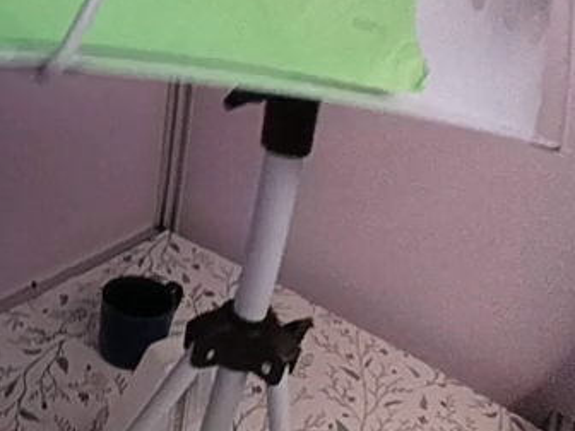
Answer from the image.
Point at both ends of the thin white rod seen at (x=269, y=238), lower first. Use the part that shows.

(x=249, y=320) and (x=286, y=155)

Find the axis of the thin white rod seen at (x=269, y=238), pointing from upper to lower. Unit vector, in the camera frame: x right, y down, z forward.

x=-0.21, y=0.87, z=0.44

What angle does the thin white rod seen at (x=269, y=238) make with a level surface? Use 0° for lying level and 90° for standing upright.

88 degrees

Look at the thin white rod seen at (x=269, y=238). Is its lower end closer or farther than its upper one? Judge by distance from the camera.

farther

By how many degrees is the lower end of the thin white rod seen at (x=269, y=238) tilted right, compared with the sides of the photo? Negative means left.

-13

